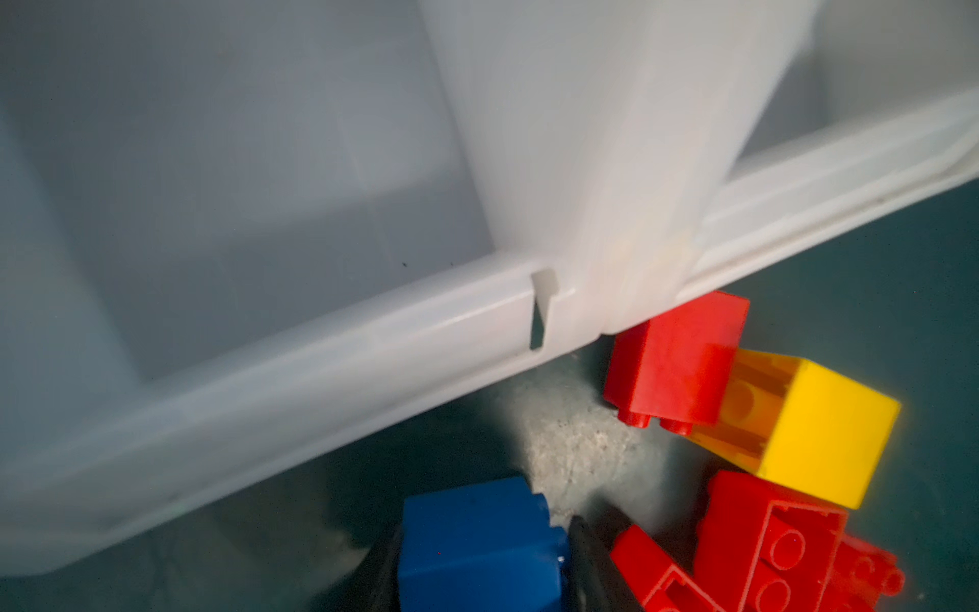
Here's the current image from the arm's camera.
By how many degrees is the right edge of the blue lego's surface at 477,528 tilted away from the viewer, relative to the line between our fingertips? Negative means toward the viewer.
-5
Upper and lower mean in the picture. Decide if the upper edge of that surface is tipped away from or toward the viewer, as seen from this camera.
Away from the viewer
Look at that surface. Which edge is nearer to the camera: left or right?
The right edge
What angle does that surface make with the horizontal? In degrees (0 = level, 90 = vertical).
89 deg
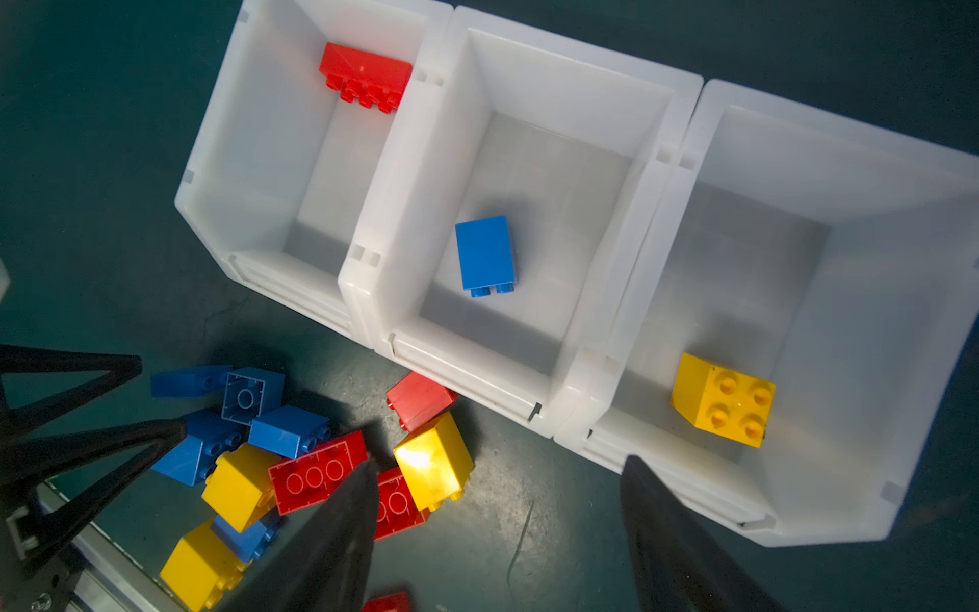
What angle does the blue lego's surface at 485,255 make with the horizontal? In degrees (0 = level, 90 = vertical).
1 deg
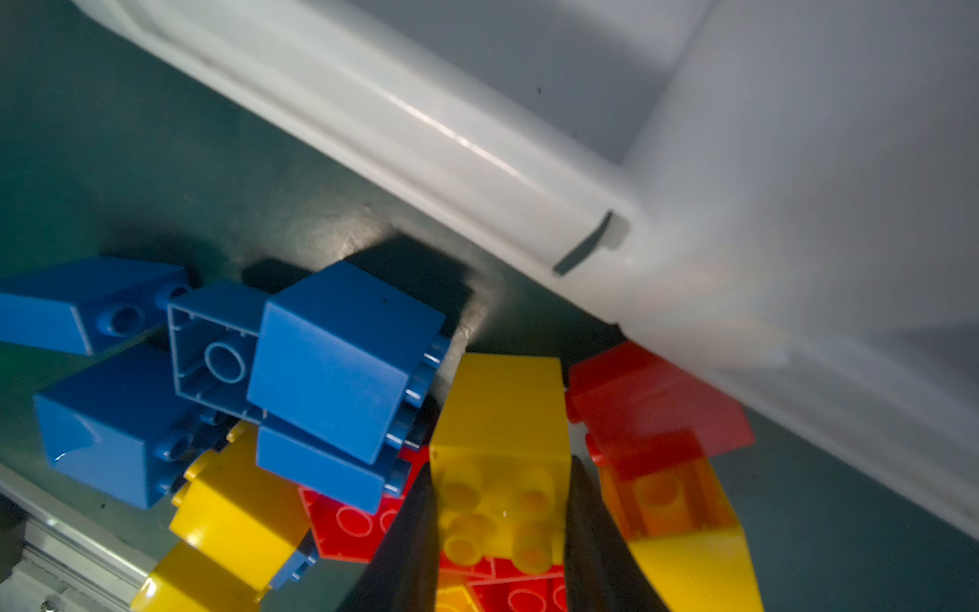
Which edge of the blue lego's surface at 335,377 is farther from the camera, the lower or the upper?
The lower edge
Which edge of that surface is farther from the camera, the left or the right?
The left edge
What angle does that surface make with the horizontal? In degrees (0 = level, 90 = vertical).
1 deg
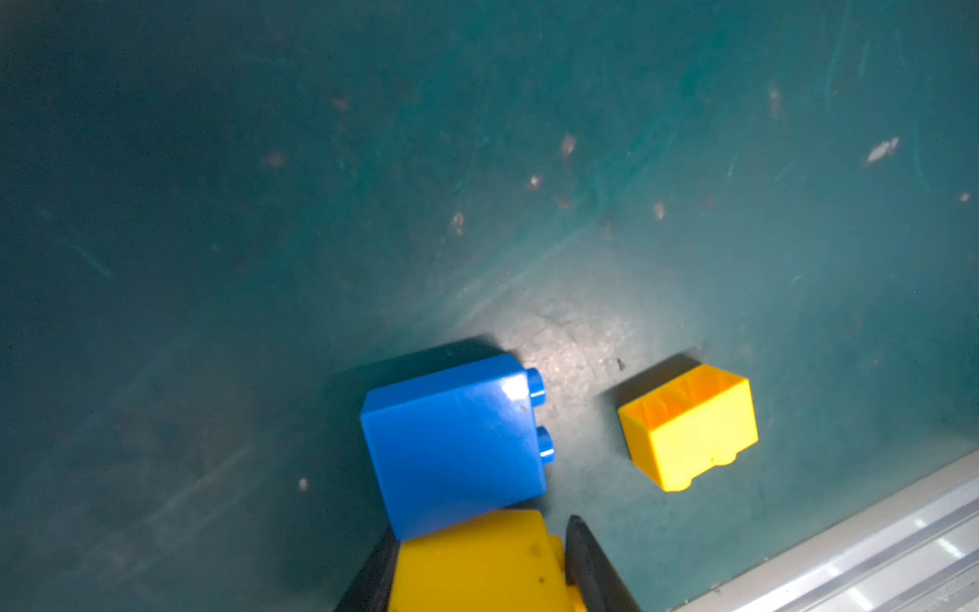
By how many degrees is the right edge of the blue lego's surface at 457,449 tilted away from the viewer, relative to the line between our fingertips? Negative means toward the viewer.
8
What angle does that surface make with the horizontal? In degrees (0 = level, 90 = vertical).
3 deg
